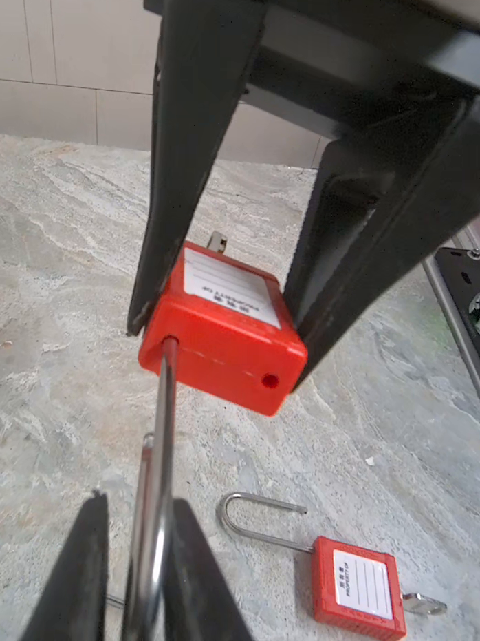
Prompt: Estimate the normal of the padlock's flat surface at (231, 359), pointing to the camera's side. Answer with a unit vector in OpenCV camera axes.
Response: (0.09, 0.49, -0.86)

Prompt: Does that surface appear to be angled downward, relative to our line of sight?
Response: Yes

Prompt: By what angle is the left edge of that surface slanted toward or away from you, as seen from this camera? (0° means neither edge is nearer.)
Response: 5 degrees toward

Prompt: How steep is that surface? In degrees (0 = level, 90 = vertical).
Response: 71 degrees

